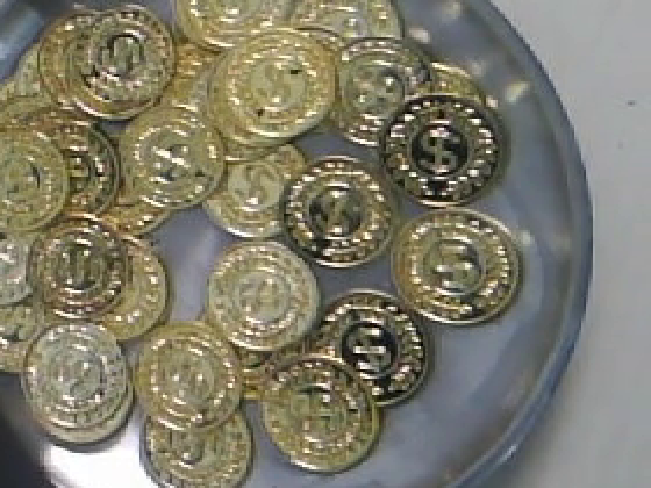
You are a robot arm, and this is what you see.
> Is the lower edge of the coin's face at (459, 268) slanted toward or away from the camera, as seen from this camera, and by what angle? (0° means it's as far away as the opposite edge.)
2 deg toward the camera
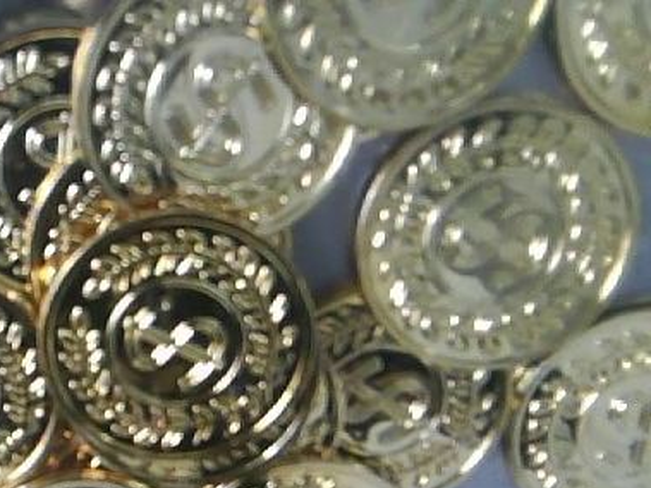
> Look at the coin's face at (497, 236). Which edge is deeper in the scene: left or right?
the right edge
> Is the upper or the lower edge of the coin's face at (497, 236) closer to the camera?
the upper edge
